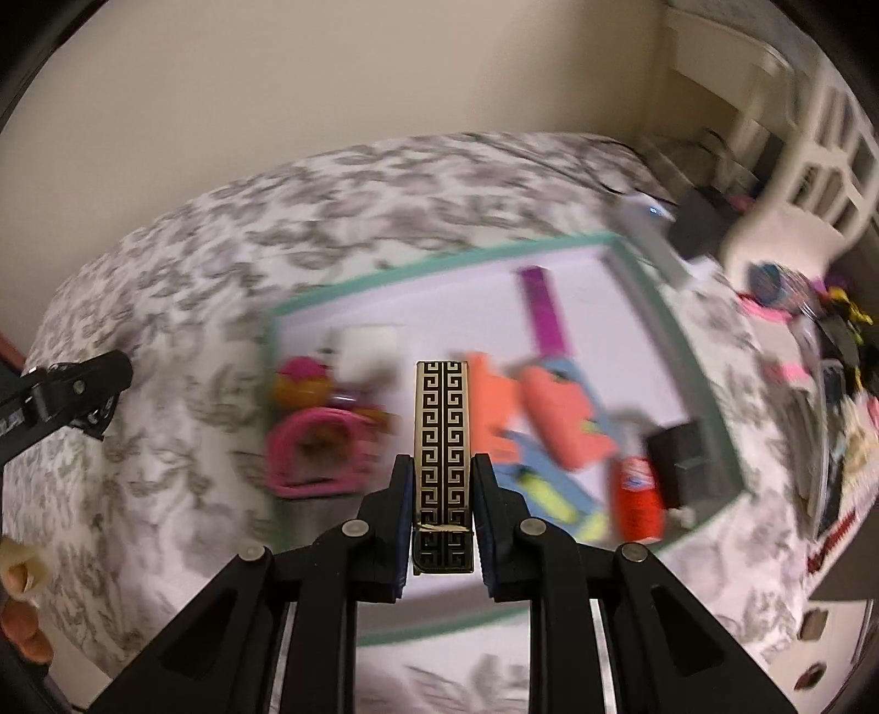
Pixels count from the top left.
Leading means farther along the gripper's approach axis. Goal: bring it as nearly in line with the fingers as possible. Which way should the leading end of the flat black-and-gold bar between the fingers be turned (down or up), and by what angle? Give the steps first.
Ends: upper (443,360); lower (442,574)
Axis, lower to upper (right, down, forward): [0.01, -0.88, 0.48]
Fingers: [-0.01, -0.20, 0.98]
Result: turn it 50° down
